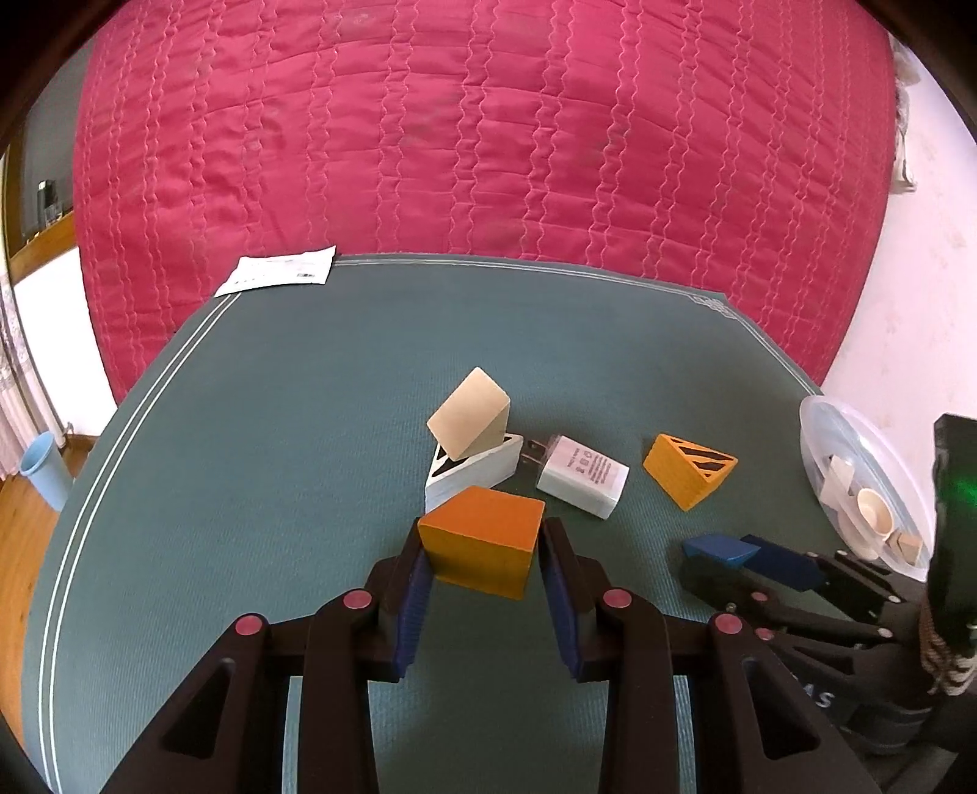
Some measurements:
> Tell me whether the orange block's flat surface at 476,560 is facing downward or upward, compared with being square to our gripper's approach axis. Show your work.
Normal (right, down, forward): (-0.20, 0.44, -0.88)
Fingers: (0.00, -0.18, 0.98)
Result: down
